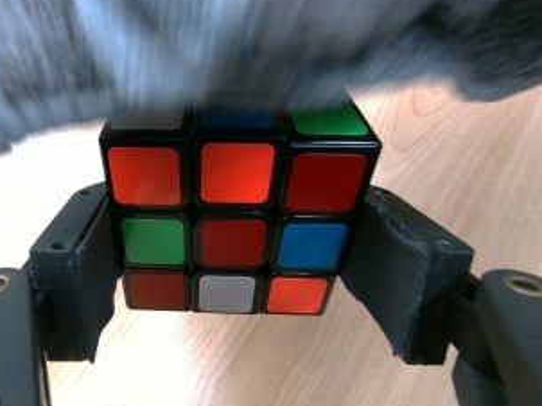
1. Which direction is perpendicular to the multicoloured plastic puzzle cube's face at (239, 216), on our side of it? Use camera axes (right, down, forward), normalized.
x=0.09, y=0.52, z=-0.85
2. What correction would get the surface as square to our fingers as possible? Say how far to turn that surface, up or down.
Turn it 14 degrees up
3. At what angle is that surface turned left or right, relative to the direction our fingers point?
5 degrees left
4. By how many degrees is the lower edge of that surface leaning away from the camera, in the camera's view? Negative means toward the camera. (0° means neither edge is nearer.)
33
